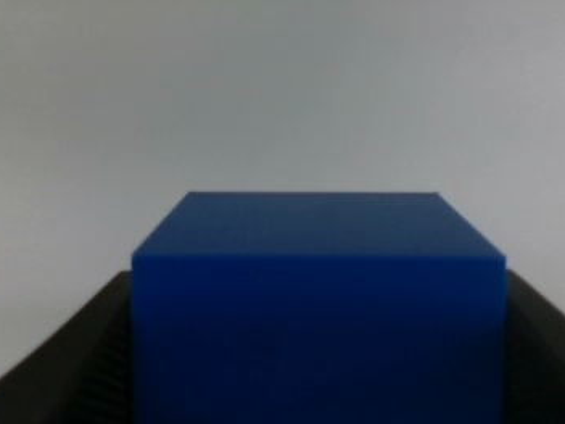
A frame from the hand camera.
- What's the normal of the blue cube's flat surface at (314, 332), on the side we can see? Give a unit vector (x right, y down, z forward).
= [0.04, 0.19, -0.98]
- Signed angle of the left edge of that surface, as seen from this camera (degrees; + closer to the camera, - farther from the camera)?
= 5
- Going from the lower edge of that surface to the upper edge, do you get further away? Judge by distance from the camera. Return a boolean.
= False
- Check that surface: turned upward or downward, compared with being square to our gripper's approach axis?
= Up
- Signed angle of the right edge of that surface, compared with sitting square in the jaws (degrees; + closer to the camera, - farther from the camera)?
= -3
